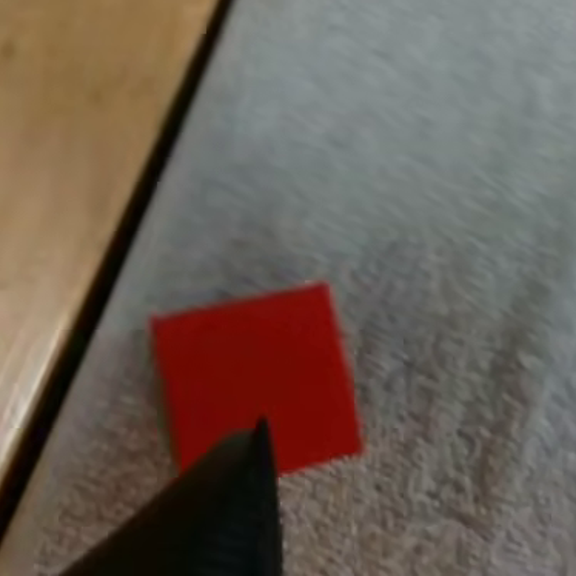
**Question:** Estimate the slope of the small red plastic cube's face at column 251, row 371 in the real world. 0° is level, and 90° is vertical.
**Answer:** 11 deg.

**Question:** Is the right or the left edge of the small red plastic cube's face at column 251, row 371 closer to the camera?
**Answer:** Left.

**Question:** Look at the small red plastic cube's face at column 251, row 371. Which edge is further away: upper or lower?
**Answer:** Upper.

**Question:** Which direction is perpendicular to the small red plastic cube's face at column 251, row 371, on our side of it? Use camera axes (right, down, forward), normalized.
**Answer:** x=0.21, y=-0.25, z=-0.95

